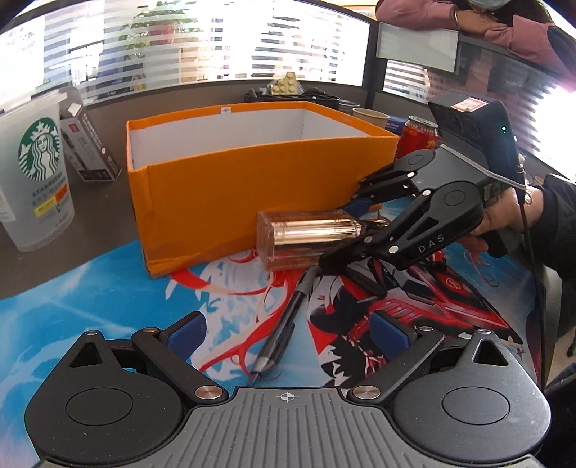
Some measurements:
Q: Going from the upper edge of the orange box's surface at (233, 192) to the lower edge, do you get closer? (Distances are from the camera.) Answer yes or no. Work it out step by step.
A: Normal (right, down, forward): x=0.50, y=0.54, z=-0.68
Result: no
